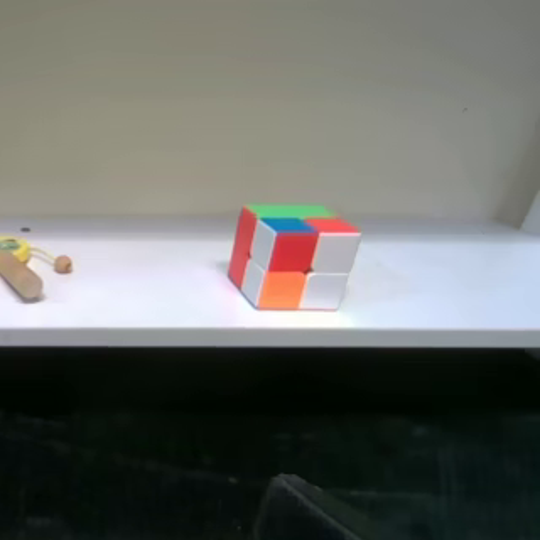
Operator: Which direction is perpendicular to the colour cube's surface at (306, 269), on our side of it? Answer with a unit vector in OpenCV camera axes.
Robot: [0.38, 0.47, -0.80]
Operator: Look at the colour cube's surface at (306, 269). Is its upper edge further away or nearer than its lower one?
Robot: nearer
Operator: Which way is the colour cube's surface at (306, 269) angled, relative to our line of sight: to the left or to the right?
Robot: to the right
